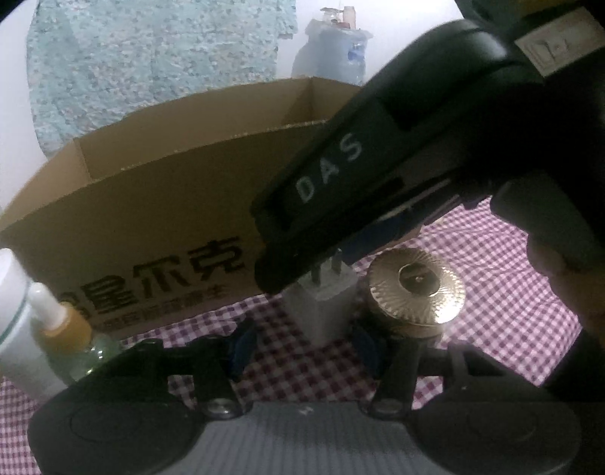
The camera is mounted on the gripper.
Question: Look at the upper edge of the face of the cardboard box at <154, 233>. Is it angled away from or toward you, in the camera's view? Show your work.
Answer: Normal (right, down, forward): (0.38, 0.58, -0.72)
Result: toward

